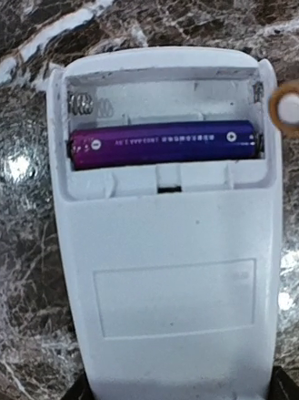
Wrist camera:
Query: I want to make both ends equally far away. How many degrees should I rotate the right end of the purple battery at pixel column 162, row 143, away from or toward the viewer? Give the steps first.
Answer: Ends: right column 255, row 138; left column 70, row 152
Axis, left to right (right, down, forward): [1.00, -0.09, -0.01]
Result: Turn it 3° toward the viewer.
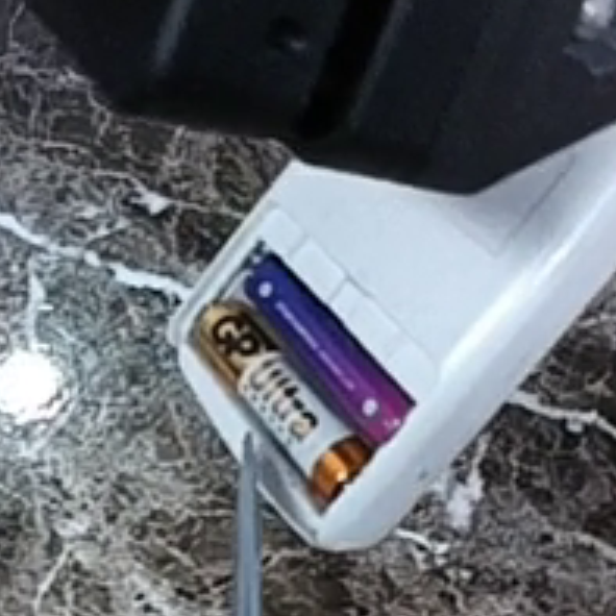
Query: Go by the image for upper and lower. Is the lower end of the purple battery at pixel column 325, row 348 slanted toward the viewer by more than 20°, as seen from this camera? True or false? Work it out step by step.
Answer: Ends: lower column 396, row 433; upper column 253, row 264
Axis, upper to lower (right, down, forward): [0.56, 0.66, -0.50]
Result: True.
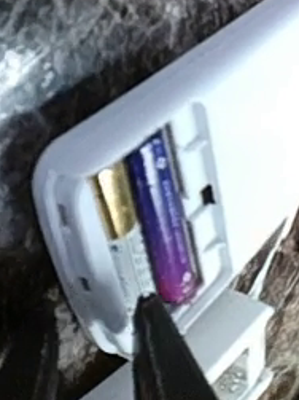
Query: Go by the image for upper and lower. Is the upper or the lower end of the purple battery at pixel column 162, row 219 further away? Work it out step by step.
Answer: Ends: upper column 142, row 135; lower column 181, row 303
Axis, lower to upper (right, down, forward): [-0.20, -0.83, -0.53]
Result: Lower.
